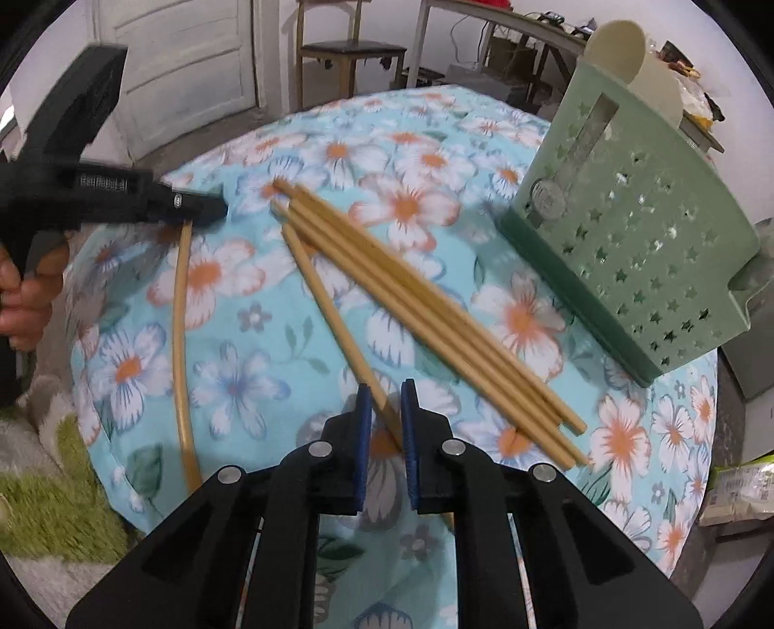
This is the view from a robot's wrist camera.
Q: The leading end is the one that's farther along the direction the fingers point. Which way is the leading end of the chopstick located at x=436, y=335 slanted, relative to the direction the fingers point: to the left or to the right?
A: left
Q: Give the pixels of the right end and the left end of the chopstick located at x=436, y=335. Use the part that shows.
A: x=578, y=467 and x=287, y=206
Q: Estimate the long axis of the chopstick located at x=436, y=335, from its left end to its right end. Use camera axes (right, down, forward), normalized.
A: (0.72, 0.65, -0.25)
